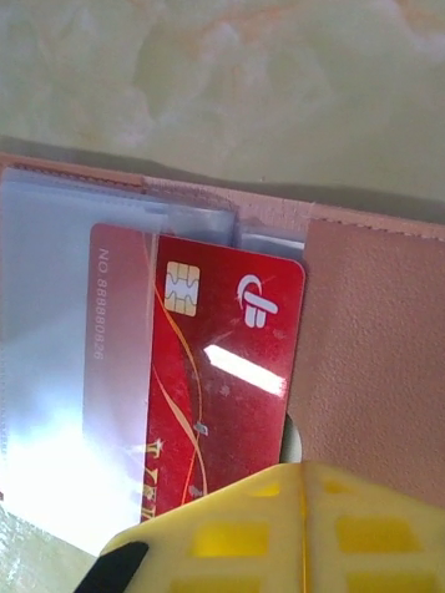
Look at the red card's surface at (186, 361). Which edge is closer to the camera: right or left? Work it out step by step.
Normal (right, down, forward): x=-0.50, y=0.15, z=-0.85
Result: Right.
